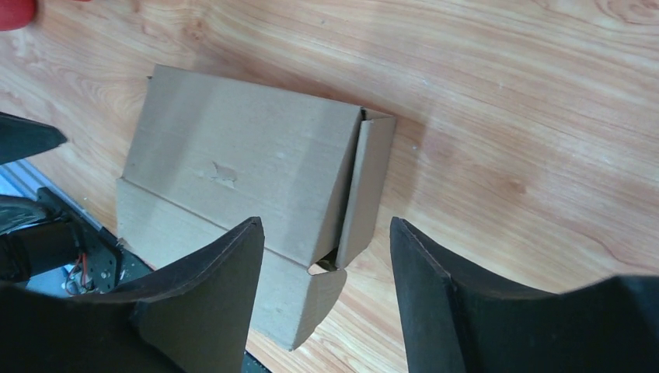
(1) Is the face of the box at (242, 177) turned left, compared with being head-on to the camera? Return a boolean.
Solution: True
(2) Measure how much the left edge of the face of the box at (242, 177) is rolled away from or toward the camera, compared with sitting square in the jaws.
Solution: 24 degrees away from the camera.
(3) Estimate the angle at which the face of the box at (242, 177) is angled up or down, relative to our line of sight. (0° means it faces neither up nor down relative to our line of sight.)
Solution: 6 degrees up.
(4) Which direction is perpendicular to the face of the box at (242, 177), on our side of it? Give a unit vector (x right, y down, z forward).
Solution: x=-0.41, y=-0.05, z=-0.91
